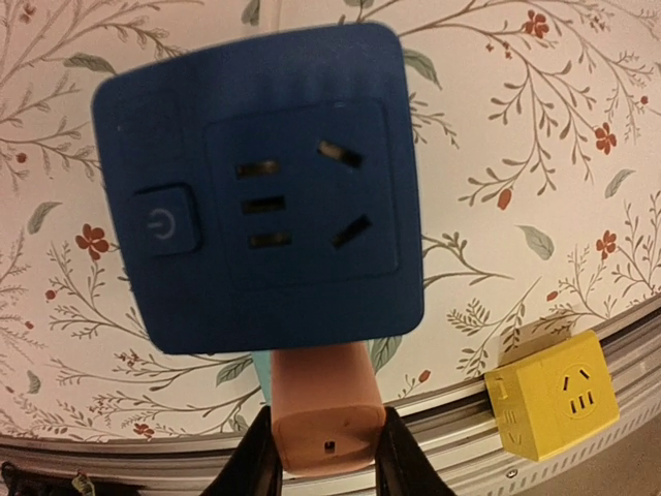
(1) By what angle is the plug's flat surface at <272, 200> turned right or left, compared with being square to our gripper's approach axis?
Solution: right by 2°
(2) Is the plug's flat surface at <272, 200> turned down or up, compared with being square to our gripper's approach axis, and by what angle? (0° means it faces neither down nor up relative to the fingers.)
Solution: up by 9°
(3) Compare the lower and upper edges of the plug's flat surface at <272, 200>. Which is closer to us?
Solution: upper
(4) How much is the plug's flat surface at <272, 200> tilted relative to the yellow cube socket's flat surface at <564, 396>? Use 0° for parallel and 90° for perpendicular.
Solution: 42°
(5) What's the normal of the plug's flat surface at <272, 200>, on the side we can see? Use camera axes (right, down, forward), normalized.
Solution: [0.05, 0.29, -0.96]
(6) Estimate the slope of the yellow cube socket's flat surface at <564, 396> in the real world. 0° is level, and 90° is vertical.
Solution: 43°
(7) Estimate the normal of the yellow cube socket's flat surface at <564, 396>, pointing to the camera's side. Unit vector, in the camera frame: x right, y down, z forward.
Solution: [-0.13, -0.40, -0.91]
